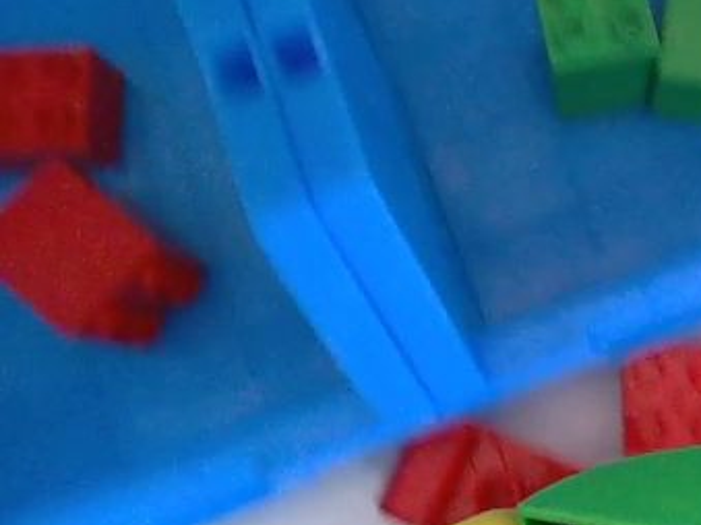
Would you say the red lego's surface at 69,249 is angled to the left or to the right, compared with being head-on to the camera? Left.
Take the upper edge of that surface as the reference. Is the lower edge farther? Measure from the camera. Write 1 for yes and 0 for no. 0
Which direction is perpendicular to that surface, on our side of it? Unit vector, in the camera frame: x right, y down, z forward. (-0.25, -0.17, -0.95)
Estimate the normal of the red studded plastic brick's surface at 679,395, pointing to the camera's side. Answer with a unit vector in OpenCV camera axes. (-0.27, -0.18, -0.95)
